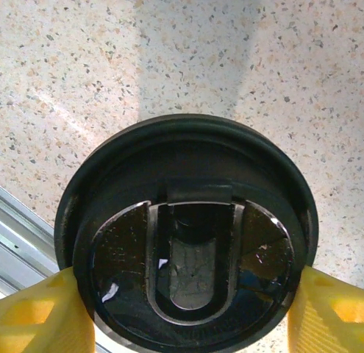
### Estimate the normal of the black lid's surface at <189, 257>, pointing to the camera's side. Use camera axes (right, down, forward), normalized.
x=0.01, y=0.31, z=-0.95

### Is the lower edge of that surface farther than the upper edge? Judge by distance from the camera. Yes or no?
yes

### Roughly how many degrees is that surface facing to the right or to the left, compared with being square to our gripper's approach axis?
2 deg to the right

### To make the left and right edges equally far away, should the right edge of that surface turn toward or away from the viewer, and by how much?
turn it 2 deg toward the viewer

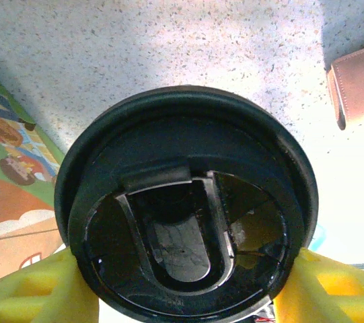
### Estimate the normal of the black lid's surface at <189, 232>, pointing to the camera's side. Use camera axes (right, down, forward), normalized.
x=-0.01, y=0.40, z=-0.91

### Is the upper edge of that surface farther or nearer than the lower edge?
nearer

